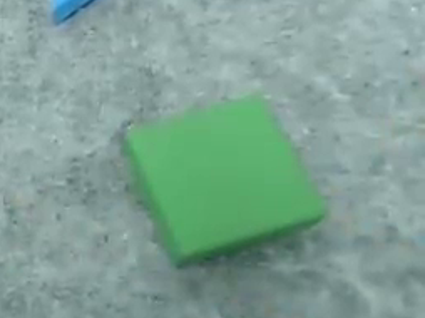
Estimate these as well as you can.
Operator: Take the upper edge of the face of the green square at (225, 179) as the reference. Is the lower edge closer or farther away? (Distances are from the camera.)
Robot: Closer.
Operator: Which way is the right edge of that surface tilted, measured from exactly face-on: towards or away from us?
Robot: Away.
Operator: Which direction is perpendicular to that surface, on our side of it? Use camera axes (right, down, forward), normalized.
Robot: [0.19, -0.47, -0.86]
